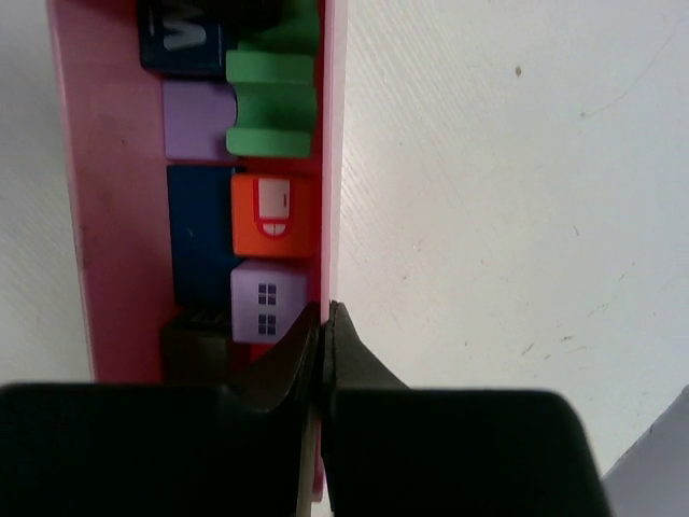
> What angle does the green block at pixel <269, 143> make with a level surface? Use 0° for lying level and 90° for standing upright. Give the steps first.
Ends: right <310, 147>; left <226, 139>
Axis, left to right (right, down, forward): (0.99, 0.10, -0.02)
Up: (0.31, 0.15, -0.94)
Result: 20°.
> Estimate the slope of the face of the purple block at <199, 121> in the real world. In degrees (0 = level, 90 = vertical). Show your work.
Normal (right, down, forward): (-0.06, 0.26, -0.96)
Up: (0.31, 0.15, -0.94)
Result: 22°.
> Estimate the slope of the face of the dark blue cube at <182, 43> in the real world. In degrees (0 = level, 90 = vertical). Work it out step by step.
Normal (right, down, forward): (-0.08, 0.28, -0.96)
Up: (0.31, 0.15, -0.94)
Result: 24°.
